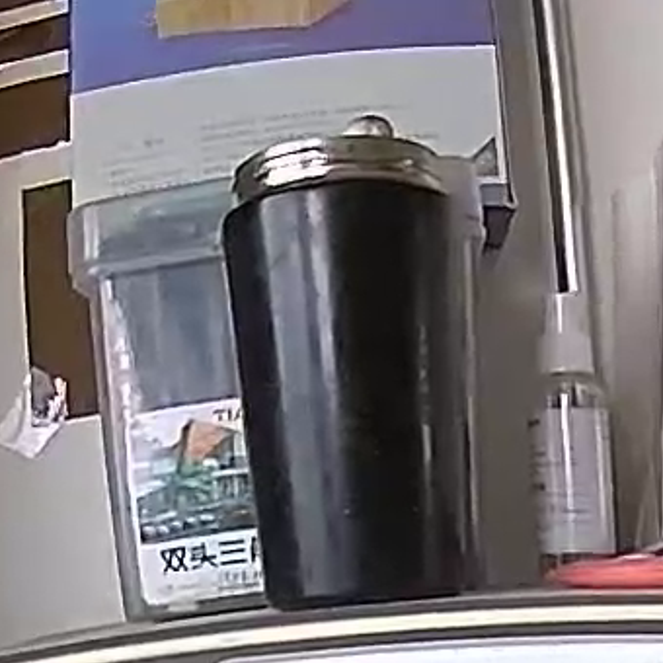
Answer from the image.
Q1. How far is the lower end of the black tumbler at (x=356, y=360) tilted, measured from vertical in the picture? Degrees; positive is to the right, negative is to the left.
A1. 6

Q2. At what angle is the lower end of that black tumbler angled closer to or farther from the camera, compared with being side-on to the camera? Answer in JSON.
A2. {"direction": "closer", "degrees": 8}

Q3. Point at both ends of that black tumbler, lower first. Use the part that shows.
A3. (x=380, y=602) and (x=333, y=124)

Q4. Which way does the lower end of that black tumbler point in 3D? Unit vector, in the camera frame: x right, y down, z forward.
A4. x=0.10, y=0.98, z=-0.16

